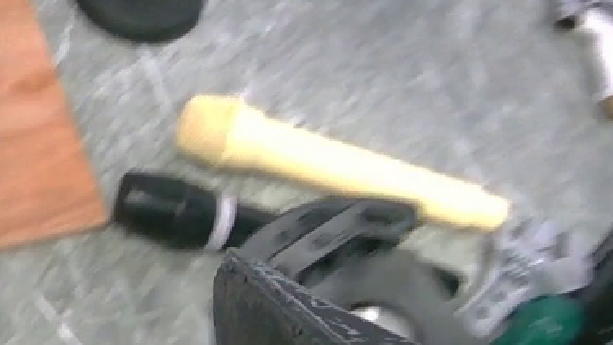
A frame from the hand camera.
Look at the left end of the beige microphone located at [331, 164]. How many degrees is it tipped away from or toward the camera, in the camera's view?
toward by 27°
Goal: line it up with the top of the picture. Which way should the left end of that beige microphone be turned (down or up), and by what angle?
turn it down by 16°
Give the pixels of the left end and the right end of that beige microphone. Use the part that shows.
[179, 120] and [509, 215]
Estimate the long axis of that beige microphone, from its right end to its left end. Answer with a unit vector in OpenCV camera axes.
x=-0.87, y=-0.26, z=-0.41
